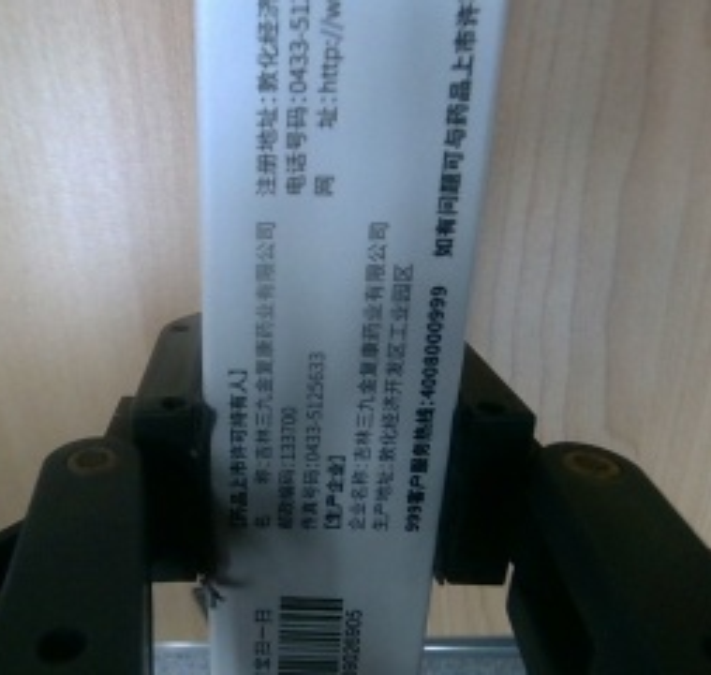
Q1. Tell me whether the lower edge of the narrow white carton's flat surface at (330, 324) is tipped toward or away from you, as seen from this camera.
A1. Away from me.

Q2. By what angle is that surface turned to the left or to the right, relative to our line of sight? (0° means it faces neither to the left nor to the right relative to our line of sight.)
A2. To the right by 5°.

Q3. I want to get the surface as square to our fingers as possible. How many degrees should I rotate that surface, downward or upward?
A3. Turn it upward by 1°.

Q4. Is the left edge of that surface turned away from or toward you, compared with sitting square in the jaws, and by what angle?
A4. Away from me by 3°.

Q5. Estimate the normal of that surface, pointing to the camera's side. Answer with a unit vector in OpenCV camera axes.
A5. [0.12, 0.32, -0.94]

